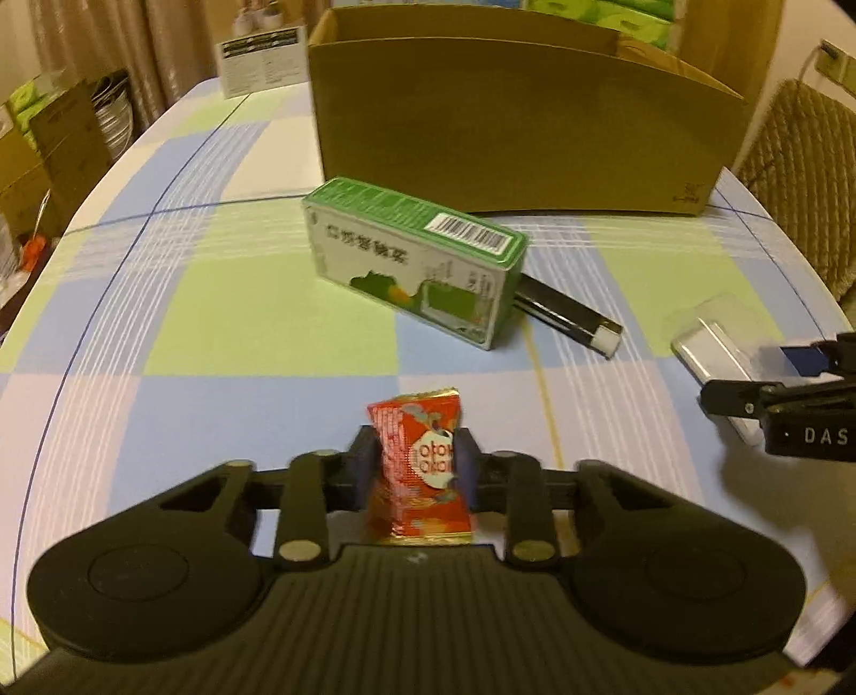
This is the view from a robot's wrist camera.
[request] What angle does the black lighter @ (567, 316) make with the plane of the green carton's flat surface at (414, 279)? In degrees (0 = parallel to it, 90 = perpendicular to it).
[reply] 9°.
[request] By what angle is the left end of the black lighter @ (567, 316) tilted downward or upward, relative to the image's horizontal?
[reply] 30° up.
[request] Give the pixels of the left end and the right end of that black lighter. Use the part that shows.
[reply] (514, 286) and (618, 347)
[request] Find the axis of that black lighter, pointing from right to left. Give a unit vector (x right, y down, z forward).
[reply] [-0.78, -0.51, 0.36]
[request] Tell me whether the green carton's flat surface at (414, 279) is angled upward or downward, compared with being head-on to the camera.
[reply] Down.
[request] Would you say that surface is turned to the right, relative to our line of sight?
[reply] No.
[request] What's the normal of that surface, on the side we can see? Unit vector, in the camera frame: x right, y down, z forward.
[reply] [-0.49, 0.67, -0.56]
